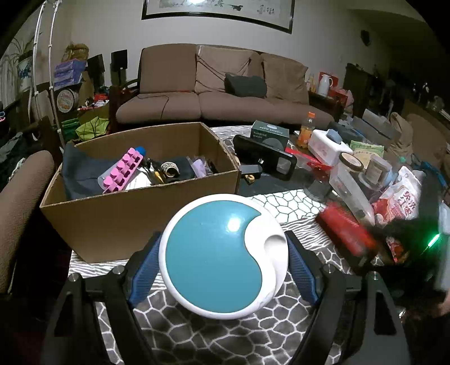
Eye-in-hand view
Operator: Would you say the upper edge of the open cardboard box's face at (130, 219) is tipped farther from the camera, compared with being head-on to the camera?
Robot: nope
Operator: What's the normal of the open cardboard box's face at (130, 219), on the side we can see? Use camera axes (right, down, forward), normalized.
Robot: x=0.36, y=0.62, z=-0.70
